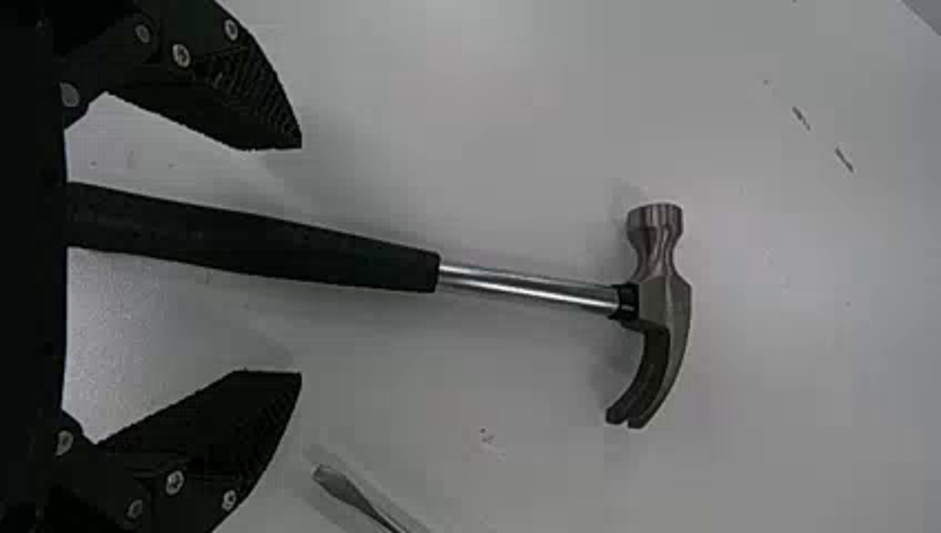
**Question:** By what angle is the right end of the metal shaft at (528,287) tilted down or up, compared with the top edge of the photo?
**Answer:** 9° down

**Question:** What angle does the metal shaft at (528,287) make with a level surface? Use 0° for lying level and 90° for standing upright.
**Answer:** 4°

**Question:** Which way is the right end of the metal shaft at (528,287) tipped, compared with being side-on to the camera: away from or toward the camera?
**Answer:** Away

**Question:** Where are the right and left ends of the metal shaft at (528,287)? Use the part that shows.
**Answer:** (621,301) and (439,273)

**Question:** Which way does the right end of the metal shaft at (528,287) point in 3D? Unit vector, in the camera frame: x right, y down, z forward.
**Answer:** (0.97, 0.15, 0.17)

